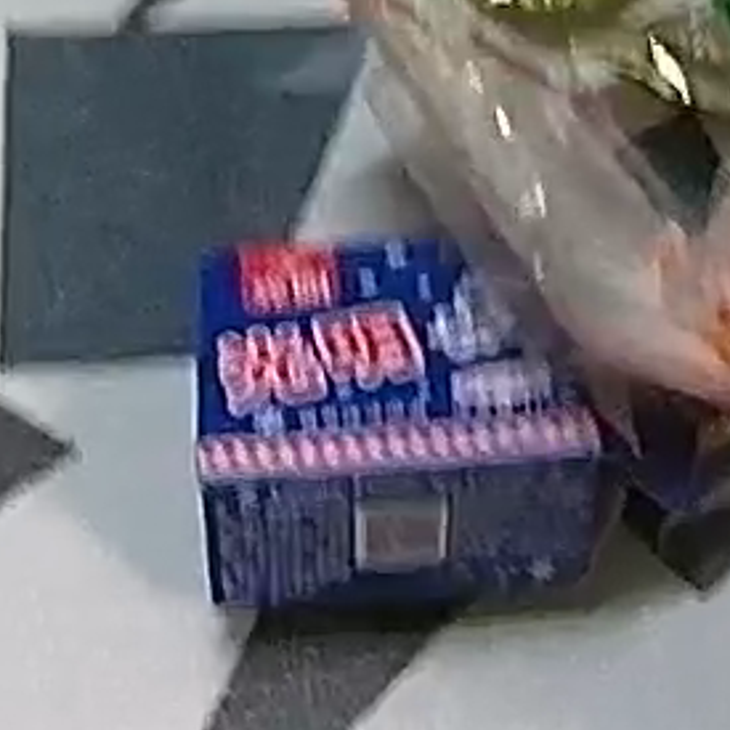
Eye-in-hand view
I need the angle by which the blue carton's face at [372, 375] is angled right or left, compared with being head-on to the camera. 2° left
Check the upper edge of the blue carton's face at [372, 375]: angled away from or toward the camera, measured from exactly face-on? away from the camera
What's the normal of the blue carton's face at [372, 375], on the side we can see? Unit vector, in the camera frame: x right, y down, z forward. x=-0.03, y=-0.75, z=-0.66
